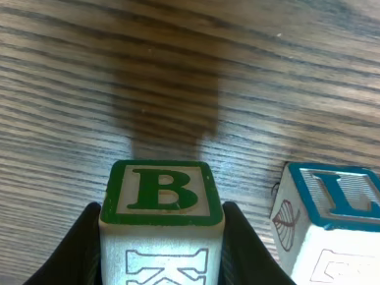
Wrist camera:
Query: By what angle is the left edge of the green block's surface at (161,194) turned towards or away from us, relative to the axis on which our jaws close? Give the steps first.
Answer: Normal (right, down, forward): [0.05, -0.87, -0.49]
Line between the fingertips: [0.99, 0.00, 0.11]
Result: 0°
